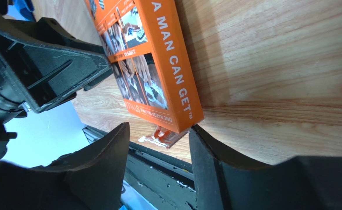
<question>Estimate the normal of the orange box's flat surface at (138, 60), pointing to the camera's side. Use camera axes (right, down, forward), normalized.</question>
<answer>[-0.77, 0.40, -0.50]</answer>
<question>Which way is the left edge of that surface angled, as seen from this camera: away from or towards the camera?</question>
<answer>away</answer>
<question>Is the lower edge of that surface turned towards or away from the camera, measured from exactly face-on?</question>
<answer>away</answer>
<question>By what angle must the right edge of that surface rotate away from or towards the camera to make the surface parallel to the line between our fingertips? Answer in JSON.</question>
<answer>{"turn": "away", "degrees": 53}</answer>
